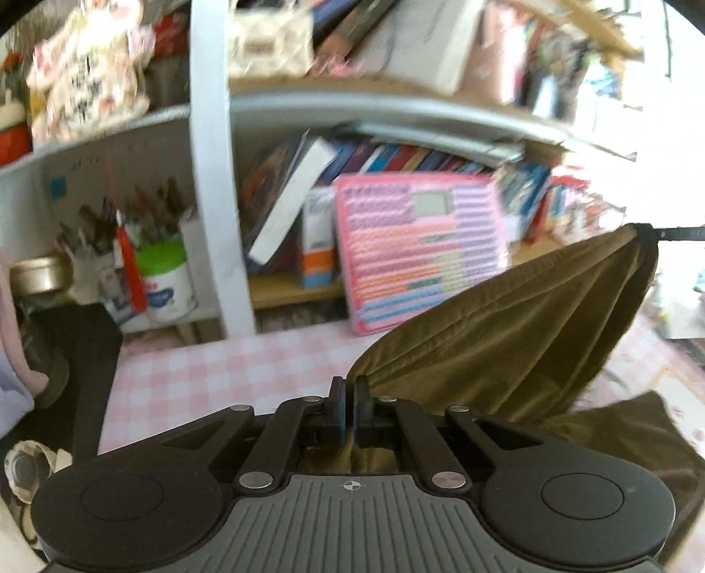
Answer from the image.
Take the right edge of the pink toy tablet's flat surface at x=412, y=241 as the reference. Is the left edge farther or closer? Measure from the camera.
closer
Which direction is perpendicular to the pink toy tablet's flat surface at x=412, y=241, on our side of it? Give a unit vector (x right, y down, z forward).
[0.40, 0.04, -0.92]
